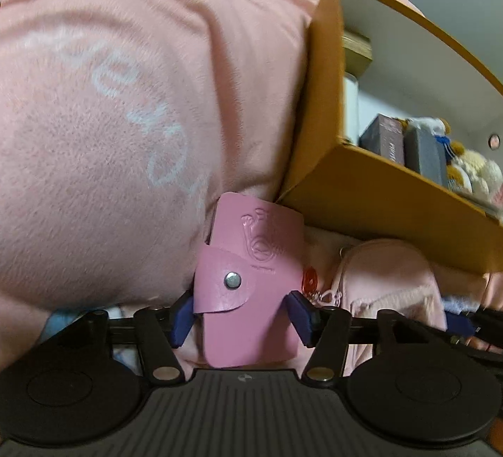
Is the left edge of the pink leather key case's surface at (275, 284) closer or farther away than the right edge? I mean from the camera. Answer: Closer.
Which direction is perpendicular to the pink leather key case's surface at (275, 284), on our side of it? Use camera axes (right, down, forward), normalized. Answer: x=0.53, y=-0.17, z=-0.83
